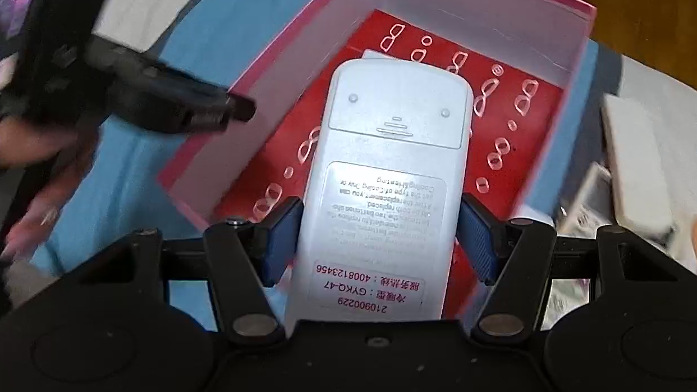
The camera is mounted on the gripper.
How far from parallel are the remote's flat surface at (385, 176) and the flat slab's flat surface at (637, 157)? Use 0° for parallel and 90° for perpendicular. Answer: 23°.
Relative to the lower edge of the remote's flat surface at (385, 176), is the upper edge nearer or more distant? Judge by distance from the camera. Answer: More distant.
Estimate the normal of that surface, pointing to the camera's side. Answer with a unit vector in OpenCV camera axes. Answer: (-0.09, -0.13, -0.99)
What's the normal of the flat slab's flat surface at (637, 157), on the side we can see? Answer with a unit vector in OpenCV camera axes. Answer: (-0.05, -0.50, -0.86)
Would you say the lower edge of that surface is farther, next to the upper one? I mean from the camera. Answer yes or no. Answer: No.
